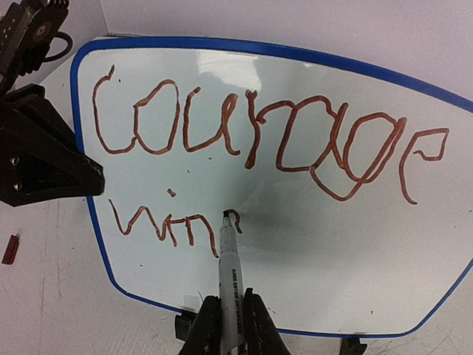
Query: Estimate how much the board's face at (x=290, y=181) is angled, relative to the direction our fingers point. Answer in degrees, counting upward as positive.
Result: -1
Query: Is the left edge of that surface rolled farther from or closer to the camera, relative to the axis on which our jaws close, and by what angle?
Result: 10 degrees farther.
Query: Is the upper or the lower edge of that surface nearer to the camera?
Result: Upper.
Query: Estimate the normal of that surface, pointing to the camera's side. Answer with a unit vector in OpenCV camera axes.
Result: [-0.16, 0.45, -0.88]
